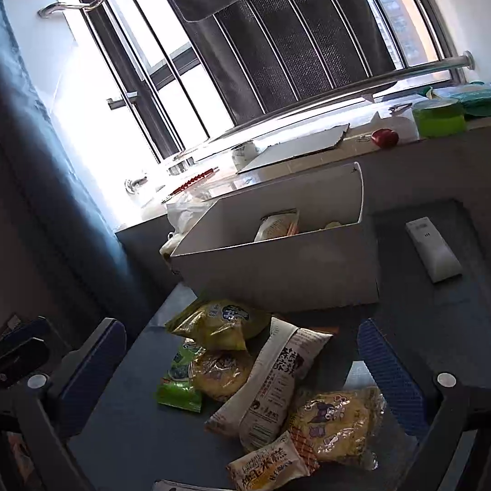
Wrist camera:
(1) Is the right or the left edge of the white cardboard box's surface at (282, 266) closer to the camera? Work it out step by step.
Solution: Normal (right, down, forward): [-0.35, 0.58, -0.74]
Result: Right.
